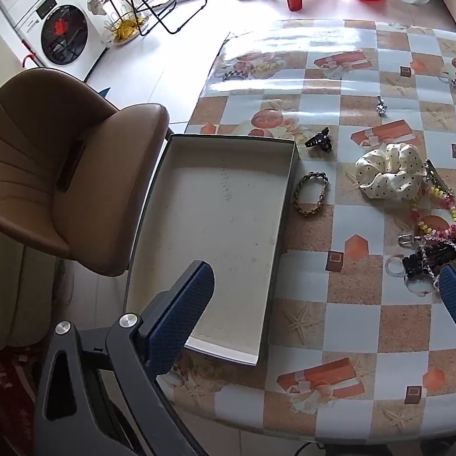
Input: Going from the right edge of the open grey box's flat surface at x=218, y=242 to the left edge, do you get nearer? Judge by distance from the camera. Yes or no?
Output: No
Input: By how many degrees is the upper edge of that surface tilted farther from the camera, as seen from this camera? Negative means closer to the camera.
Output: 12
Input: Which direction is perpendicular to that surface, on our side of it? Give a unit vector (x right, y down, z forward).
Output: x=-0.36, y=-0.24, z=-0.90
